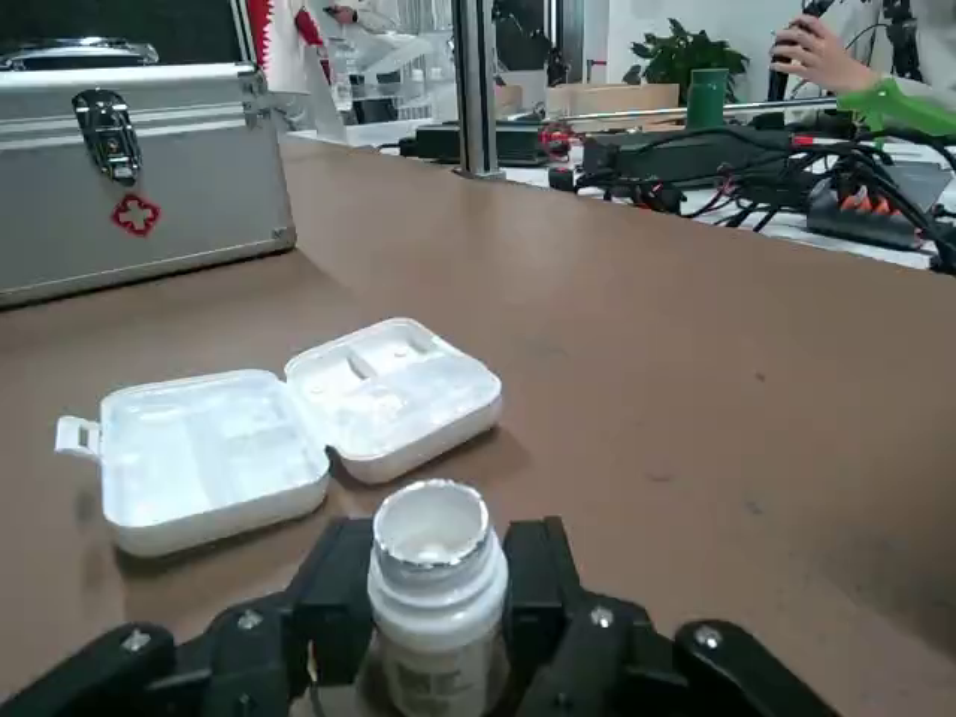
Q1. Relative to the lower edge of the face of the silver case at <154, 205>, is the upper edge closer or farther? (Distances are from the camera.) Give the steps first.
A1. Normal (right, down, forward): (0.54, 0.36, -0.76)
Result: closer

